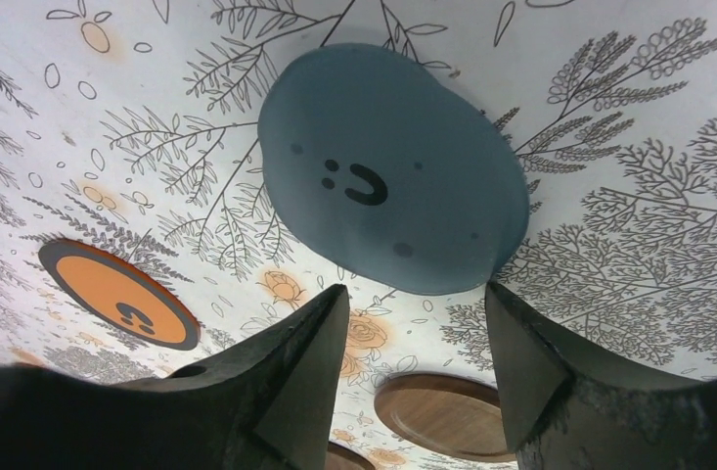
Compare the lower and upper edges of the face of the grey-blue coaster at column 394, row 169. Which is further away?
lower
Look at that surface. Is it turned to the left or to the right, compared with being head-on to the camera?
left
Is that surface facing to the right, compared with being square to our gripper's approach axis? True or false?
false
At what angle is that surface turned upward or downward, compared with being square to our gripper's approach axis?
6° up
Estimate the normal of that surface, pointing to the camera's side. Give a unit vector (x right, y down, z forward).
x=-0.35, y=0.67, z=-0.66
